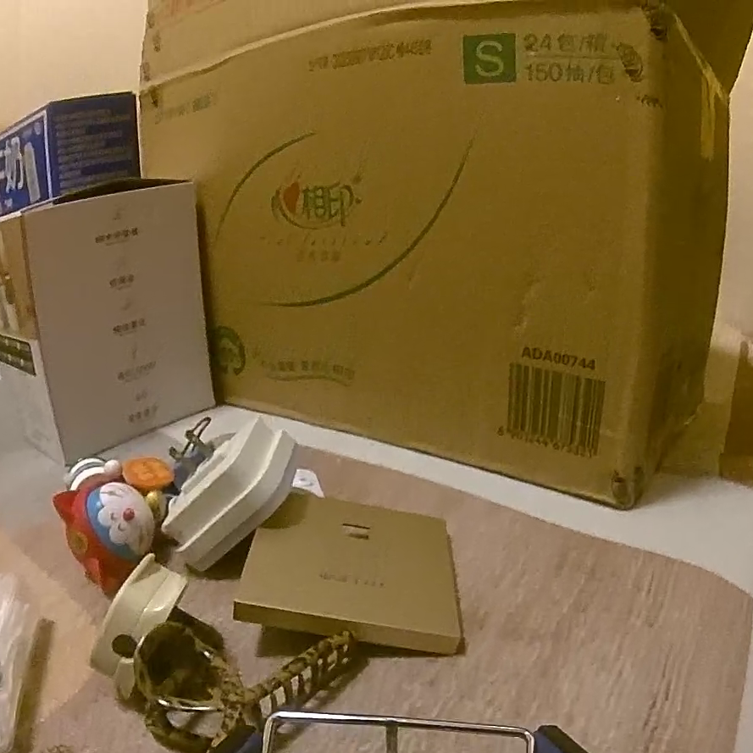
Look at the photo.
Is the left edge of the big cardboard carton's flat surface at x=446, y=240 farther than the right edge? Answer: Yes.
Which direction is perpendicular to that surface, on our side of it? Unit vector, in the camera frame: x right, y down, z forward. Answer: x=-0.59, y=0.26, z=-0.76
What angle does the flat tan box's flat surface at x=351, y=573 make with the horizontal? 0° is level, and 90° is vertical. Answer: 13°.
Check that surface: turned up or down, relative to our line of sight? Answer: Up.
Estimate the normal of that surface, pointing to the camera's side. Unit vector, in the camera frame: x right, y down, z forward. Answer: x=0.21, y=-0.92, z=-0.33
